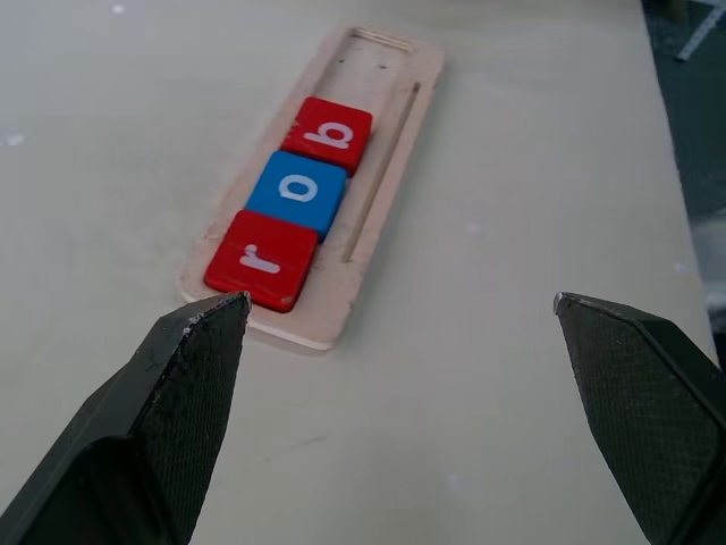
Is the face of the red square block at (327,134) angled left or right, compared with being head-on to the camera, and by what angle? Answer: Right by 4°
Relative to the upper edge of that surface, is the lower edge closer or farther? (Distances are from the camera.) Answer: Closer
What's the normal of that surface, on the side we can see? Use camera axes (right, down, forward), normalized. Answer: [0.11, -0.45, -0.89]
